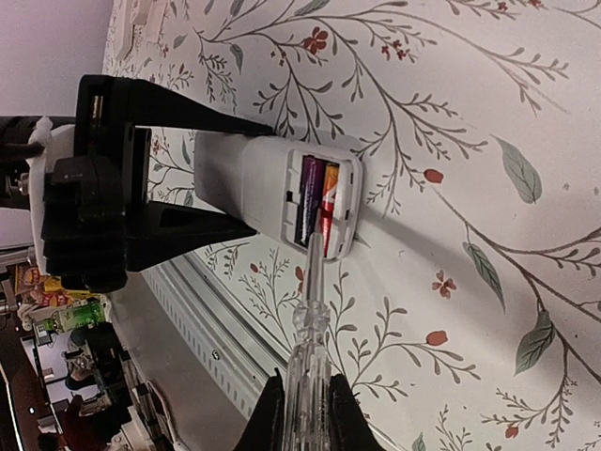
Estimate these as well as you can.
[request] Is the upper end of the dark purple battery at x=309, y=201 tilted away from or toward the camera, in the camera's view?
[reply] toward
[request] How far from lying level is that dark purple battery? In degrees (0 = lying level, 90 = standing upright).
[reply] 2°
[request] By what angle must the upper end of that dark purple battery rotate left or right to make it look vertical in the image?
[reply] turn it 9° left
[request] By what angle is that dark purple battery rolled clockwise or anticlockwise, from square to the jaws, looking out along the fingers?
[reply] 10° clockwise
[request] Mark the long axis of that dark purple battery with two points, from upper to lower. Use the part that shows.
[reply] x=316, y=157 and x=302, y=246
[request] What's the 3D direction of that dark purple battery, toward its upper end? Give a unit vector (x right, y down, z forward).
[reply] (0.15, -0.94, -0.30)
